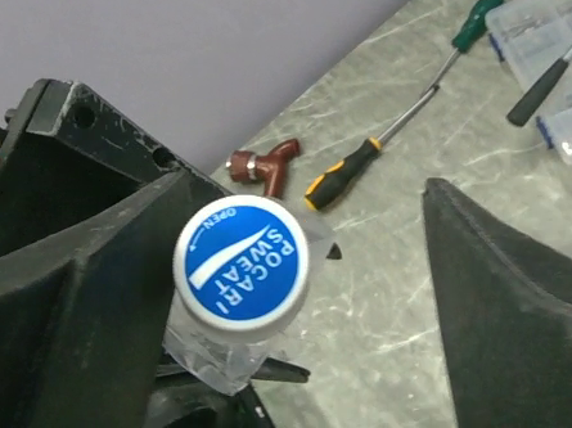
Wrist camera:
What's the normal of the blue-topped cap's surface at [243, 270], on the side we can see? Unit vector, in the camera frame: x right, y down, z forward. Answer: [-0.09, -0.29, -0.95]
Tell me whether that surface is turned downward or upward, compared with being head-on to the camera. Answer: upward
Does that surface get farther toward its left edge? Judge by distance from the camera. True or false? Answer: true
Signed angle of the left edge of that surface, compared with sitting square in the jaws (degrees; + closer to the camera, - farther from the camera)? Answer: -1
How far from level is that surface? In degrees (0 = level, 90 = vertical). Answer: 22 degrees
